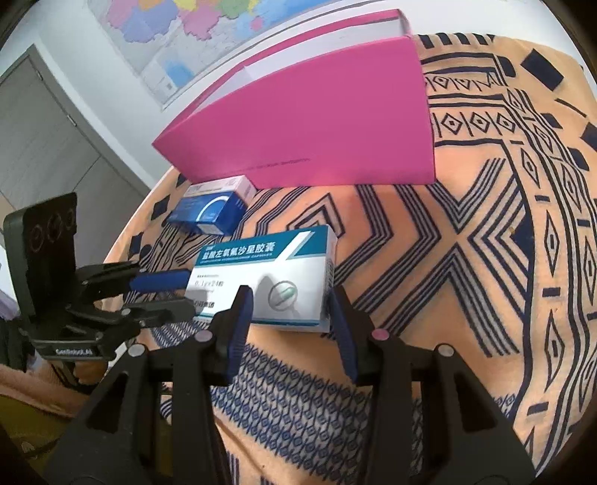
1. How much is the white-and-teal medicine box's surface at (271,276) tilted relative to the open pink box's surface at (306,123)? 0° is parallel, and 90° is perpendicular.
89 deg
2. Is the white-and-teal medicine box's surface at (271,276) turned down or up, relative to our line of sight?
up
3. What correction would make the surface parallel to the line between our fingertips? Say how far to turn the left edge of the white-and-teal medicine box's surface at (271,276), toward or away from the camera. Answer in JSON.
{"turn": "toward", "degrees": 26}
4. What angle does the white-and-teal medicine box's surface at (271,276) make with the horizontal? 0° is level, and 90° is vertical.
3 deg
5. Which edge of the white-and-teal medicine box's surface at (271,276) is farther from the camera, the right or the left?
left
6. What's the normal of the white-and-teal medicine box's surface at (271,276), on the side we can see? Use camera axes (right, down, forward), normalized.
x=-0.40, y=-0.52, z=-0.76
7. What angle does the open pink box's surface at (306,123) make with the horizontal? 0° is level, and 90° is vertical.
87 deg
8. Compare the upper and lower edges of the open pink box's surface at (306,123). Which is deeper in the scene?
lower
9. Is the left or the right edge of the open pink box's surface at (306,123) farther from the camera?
left
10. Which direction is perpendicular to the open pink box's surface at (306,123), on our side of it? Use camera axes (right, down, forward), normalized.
x=-0.34, y=0.86, z=-0.38
